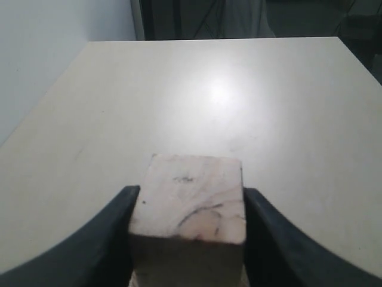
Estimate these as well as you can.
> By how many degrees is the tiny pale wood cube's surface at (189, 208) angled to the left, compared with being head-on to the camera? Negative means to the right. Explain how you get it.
Normal (right, down, forward): [-0.04, -0.76, -0.65]
Result: 3
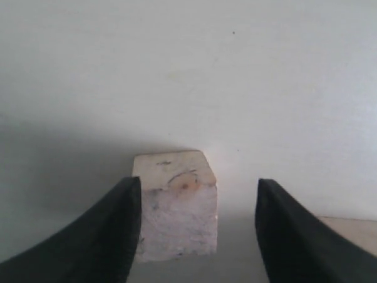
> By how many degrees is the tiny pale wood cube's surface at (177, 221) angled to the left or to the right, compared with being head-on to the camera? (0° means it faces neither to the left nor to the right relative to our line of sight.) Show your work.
Normal (right, down, forward): [0.15, 0.35, -0.92]
Result: Right by 8 degrees.
